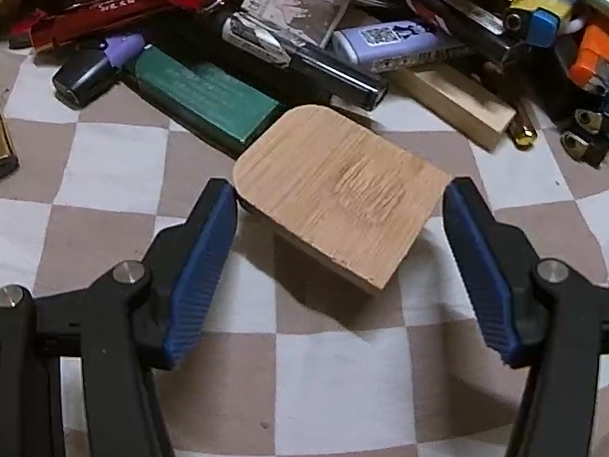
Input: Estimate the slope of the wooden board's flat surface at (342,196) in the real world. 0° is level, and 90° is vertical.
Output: 8 deg.
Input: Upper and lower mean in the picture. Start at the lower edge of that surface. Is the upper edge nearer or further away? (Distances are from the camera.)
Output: Further away.
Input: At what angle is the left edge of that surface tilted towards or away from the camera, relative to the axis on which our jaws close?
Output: Away by 2 deg.
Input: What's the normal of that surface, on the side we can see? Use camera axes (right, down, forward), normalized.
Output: x=-0.08, y=-0.32, z=-0.94
